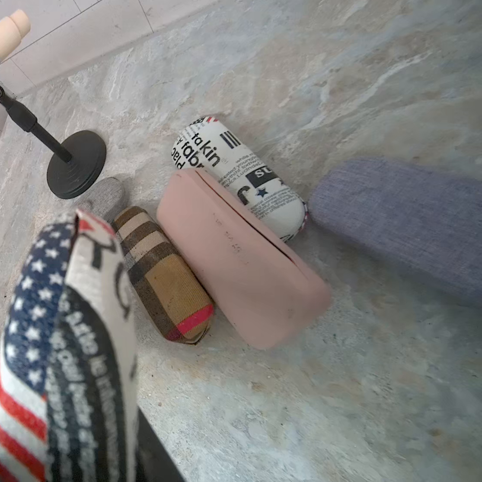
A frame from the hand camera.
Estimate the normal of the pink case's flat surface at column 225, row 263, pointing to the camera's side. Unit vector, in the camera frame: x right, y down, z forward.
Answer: [-0.63, 0.10, -0.77]
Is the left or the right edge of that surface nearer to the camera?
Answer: right
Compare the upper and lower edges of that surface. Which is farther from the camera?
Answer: lower
